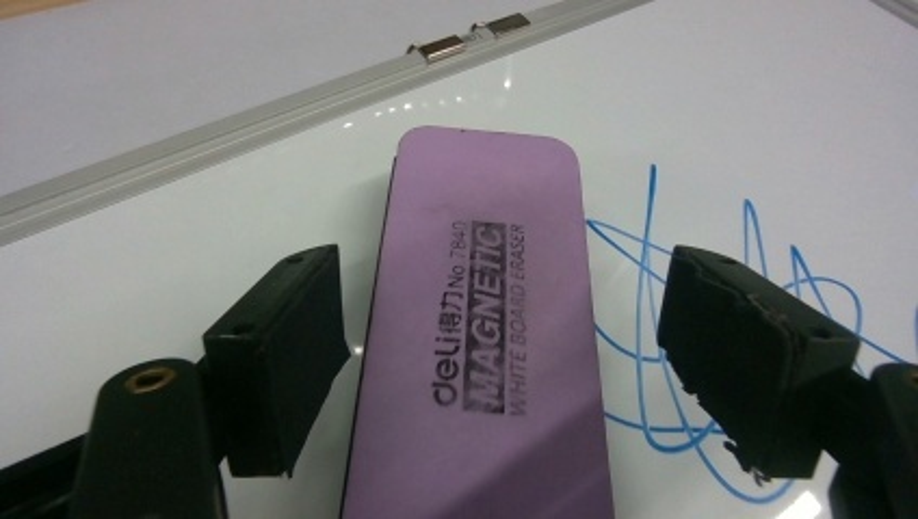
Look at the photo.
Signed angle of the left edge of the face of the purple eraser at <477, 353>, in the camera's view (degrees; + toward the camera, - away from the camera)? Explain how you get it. Normal (right, down, forward): (0.08, -0.49, -0.87)
Result: 7
